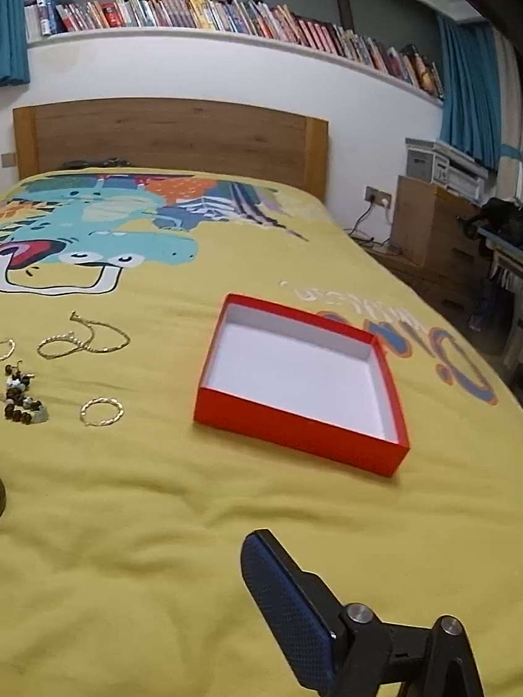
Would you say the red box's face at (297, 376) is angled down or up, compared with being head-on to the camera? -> up
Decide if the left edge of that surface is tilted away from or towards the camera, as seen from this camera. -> towards
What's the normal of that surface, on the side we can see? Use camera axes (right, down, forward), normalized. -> [0.21, -0.83, -0.51]
